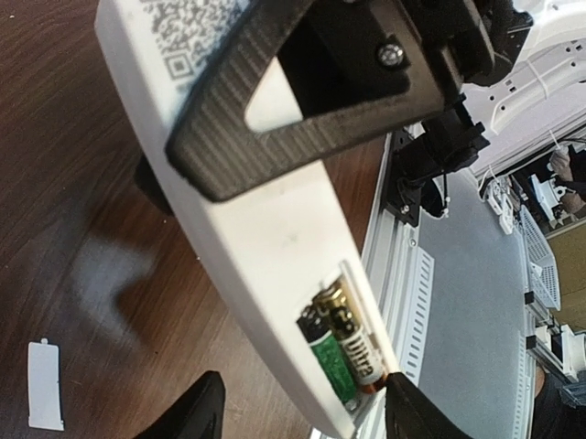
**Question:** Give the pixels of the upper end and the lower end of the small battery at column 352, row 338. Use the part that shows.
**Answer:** column 325, row 286 and column 379, row 390

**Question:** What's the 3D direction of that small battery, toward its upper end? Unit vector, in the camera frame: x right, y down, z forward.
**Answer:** [-0.45, -0.86, -0.23]

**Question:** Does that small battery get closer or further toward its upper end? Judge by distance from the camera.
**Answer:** closer

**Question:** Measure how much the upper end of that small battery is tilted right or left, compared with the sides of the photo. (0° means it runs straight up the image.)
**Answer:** 28 degrees left

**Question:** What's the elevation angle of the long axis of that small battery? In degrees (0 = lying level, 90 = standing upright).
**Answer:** 17 degrees

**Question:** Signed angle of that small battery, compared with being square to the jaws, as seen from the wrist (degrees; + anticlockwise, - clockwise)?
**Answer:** 26

